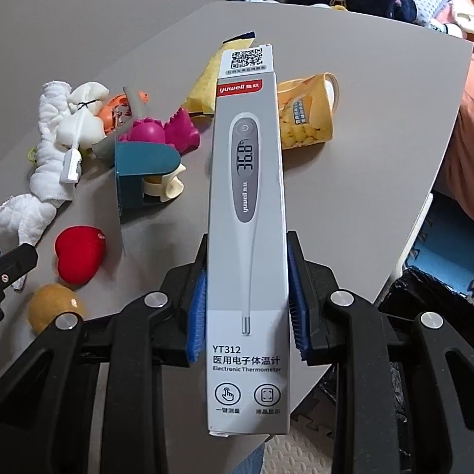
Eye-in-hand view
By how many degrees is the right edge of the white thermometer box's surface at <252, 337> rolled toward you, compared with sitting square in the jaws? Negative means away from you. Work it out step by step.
Normal (right, down, forward): x=-0.08, y=-0.28, z=-0.96
Line between the fingertips: x=1.00, y=0.01, z=-0.04
Result: 2
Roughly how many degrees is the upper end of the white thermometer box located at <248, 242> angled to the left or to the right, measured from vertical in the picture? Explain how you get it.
Ends: upper <249, 44>; lower <247, 435>
Result: 0°
